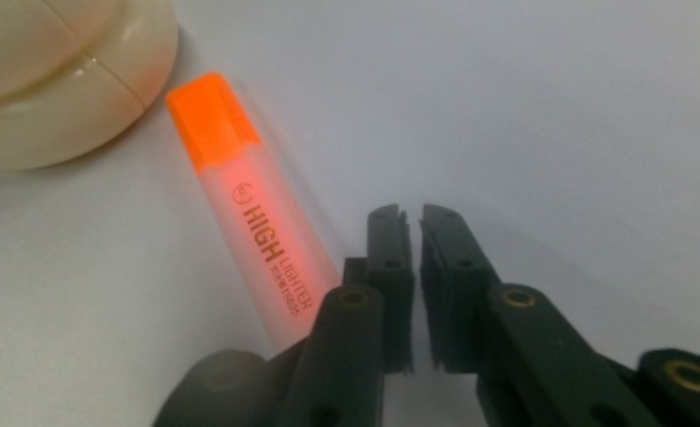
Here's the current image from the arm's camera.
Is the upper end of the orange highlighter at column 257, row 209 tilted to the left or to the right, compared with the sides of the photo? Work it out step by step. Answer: Ends: upper column 190, row 80; lower column 320, row 327
Result: left
